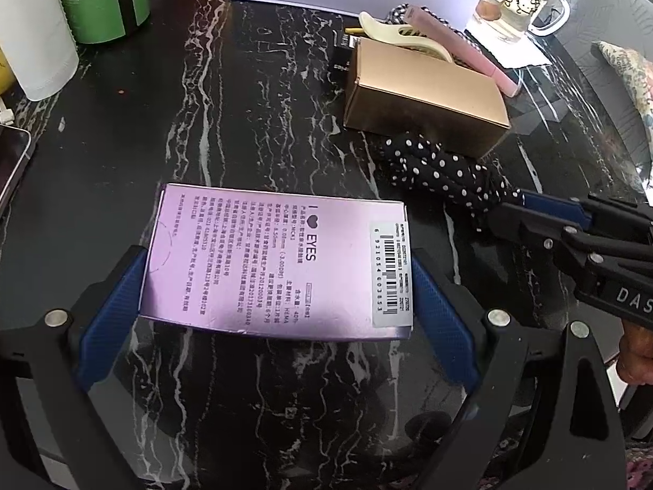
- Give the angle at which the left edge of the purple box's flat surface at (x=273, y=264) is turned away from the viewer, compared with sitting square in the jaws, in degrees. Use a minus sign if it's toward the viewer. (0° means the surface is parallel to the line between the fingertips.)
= 1
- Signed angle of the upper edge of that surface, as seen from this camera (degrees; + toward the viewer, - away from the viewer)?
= -12
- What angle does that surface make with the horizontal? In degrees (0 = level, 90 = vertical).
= 6 degrees
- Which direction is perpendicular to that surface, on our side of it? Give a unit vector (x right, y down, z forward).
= x=0.15, y=-0.27, z=-0.95
